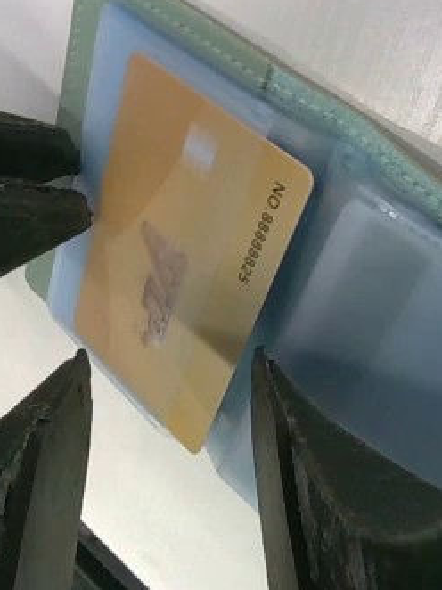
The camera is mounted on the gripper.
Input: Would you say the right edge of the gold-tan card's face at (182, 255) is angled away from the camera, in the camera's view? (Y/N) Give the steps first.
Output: Normal (right, down, forward): [-0.68, 0.28, -0.68]
Result: N
